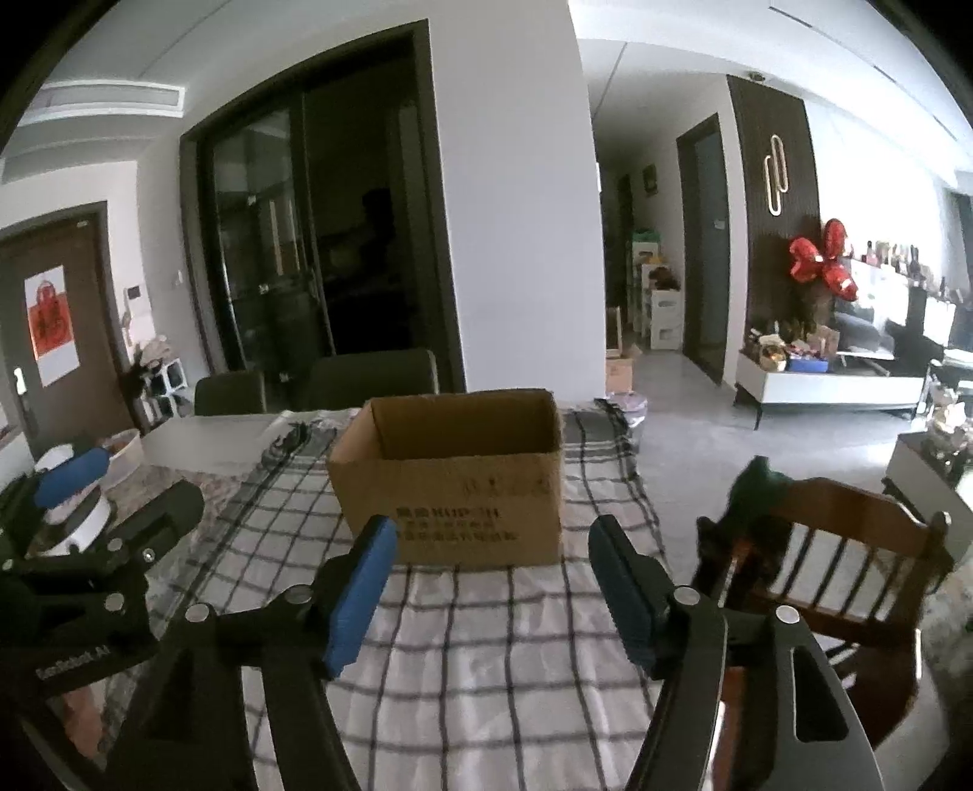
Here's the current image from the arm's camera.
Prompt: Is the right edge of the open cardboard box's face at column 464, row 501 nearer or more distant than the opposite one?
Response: nearer

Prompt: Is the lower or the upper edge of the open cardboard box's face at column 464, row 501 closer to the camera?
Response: the upper edge

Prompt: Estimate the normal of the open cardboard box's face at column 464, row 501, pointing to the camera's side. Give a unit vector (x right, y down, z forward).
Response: (-0.08, 0.42, -0.90)

